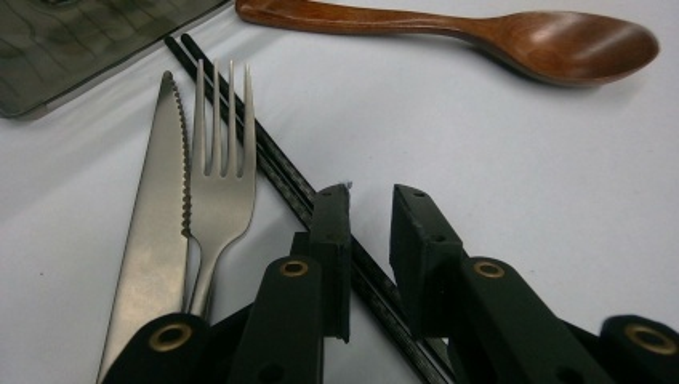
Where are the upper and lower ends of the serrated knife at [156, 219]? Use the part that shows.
[180, 75] and [131, 378]
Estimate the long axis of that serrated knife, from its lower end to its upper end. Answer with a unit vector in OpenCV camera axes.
(-0.06, -0.92, 0.40)
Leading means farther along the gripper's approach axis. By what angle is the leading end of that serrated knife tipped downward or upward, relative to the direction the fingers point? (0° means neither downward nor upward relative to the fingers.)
Upward by 49 degrees
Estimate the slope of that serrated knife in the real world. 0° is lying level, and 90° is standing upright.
2 degrees
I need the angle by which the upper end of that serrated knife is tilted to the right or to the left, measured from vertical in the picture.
To the right by 9 degrees
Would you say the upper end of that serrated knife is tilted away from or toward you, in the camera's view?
Away from me
